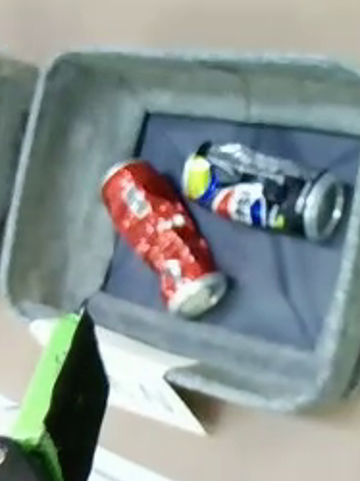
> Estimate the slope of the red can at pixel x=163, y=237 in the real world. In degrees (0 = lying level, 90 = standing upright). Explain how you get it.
Ends: lower x=209, y=309; upper x=118, y=164
Axis, upper to lower (right, down, forward): (0.48, 0.75, -0.44)
Up: (-0.51, -0.21, -0.83)
Result: 2°
